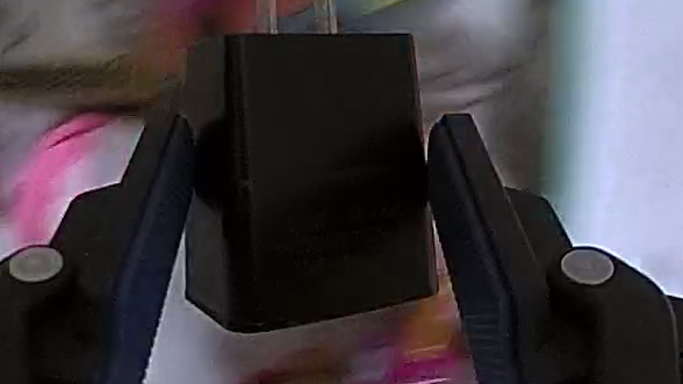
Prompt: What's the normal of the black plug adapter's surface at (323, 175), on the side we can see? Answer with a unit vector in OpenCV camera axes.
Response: (0.41, -0.01, -0.91)

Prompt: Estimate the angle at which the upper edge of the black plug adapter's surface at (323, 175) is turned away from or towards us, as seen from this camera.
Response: 2° away from us

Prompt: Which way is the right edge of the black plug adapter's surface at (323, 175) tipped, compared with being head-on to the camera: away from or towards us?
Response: away from us

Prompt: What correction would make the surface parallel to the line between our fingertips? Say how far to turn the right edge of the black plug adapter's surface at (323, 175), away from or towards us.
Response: turn it 21° towards us

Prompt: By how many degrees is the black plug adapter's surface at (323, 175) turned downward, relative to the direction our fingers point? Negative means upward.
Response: -36

